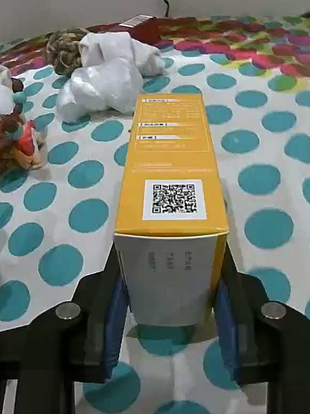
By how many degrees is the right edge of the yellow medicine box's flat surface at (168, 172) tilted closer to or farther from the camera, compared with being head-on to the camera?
closer to the camera by 4 deg

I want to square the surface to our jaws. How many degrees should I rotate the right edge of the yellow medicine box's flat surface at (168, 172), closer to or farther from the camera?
turn it farther from the camera by 2 deg

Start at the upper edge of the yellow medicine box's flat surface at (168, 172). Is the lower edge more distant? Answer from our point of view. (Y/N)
N

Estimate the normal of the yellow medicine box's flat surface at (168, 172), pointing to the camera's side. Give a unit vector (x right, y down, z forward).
(-0.07, -0.70, -0.71)

